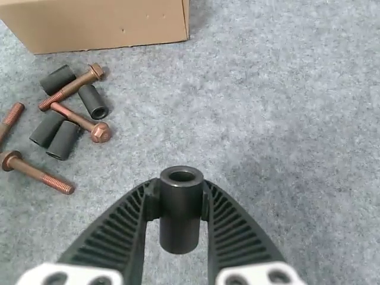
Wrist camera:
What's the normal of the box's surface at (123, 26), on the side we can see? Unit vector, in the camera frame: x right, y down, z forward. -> x=0.11, y=0.92, z=-0.38
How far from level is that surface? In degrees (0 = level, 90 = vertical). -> 87°.
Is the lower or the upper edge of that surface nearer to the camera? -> Upper.
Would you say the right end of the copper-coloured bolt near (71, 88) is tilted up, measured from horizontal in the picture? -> Yes.
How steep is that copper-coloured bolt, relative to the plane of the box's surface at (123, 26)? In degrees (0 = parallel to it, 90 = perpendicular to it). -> 29°.
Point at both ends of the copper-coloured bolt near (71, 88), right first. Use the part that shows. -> (102, 69) and (39, 108)
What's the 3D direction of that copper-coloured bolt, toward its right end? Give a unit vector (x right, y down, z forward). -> x=0.81, y=-0.57, z=0.12
